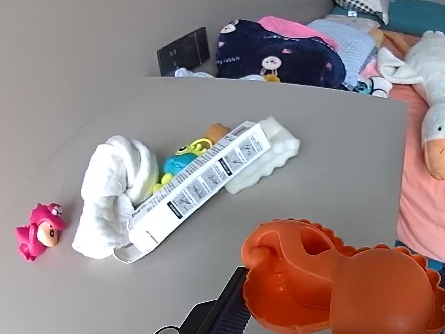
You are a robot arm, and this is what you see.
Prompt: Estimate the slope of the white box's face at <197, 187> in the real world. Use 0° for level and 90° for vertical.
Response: 68°

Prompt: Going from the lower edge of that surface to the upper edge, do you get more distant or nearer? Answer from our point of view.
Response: Nearer

